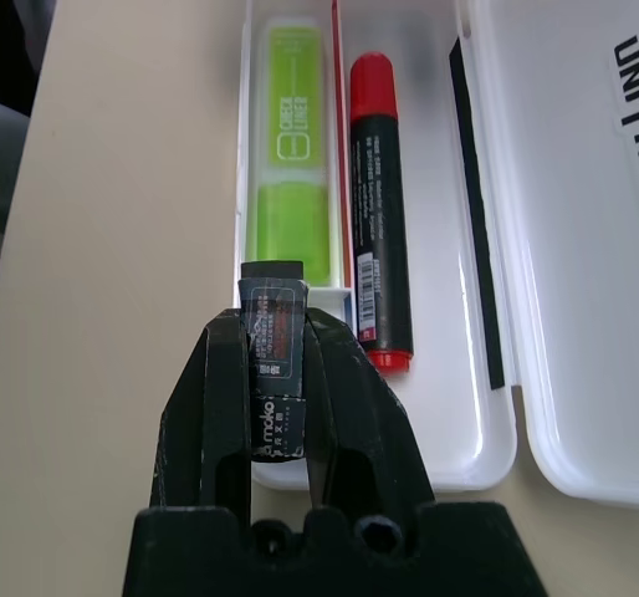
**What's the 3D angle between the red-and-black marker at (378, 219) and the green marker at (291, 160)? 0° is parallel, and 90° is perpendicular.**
0°

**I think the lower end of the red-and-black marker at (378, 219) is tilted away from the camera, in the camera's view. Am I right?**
No

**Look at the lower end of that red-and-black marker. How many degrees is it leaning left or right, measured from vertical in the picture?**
3° right

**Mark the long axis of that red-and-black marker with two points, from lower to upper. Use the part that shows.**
(385, 373) and (370, 53)

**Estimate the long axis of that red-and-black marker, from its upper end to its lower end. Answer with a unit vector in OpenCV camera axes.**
x=0.00, y=0.96, z=-0.29

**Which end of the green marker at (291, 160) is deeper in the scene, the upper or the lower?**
Upper

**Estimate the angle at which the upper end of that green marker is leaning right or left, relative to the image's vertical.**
0°

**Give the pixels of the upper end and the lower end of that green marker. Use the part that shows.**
(292, 18) and (290, 285)

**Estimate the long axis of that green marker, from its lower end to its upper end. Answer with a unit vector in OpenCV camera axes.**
x=-0.01, y=-0.96, z=0.28

